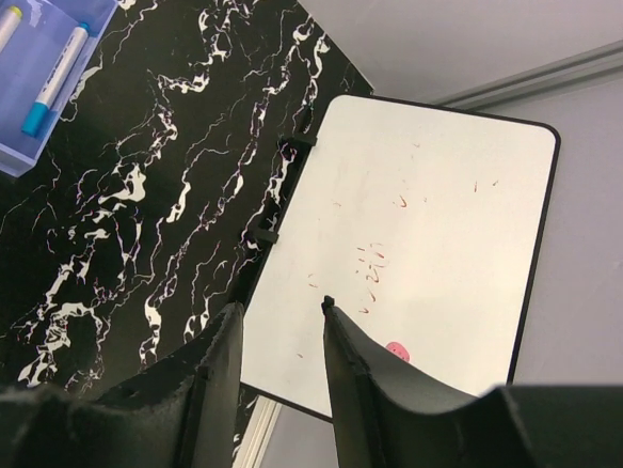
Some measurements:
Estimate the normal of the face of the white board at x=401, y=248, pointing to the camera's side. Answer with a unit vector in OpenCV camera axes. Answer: (-0.15, -0.40, -0.90)
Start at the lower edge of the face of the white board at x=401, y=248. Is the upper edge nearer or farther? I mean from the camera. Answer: farther
